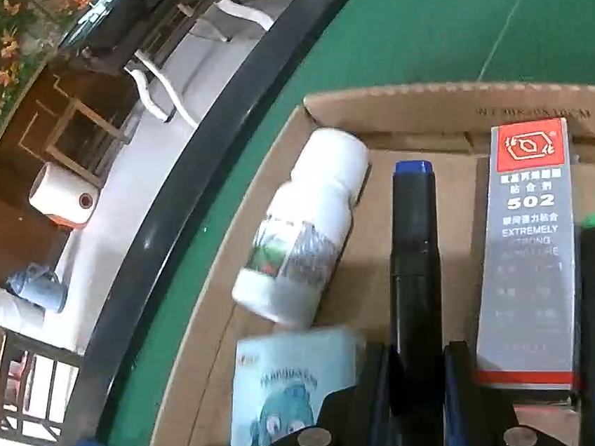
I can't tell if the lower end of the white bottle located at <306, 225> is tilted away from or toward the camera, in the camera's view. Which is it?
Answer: Toward the camera
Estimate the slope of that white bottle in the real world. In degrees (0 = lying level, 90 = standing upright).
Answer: 0°
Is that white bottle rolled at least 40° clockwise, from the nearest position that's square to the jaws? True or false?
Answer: False
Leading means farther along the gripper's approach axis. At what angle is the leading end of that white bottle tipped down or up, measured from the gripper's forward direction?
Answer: Up by 56°
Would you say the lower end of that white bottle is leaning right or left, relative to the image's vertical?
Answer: Left
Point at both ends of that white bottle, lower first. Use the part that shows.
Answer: <272, 320> and <344, 132>
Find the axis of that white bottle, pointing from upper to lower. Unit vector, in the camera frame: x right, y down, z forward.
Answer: x=-0.35, y=0.89, z=-0.29
